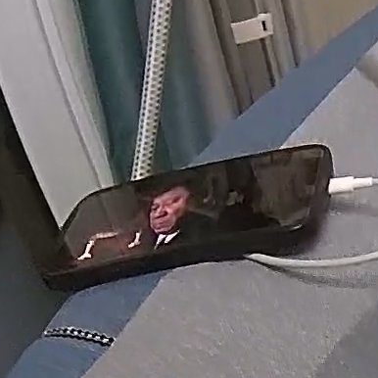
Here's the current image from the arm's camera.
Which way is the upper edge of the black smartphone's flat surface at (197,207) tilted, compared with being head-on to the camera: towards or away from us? away
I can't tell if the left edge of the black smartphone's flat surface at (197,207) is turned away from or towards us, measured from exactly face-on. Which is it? away
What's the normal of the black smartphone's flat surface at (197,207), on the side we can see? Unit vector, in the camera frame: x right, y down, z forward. [-0.32, -0.82, -0.48]
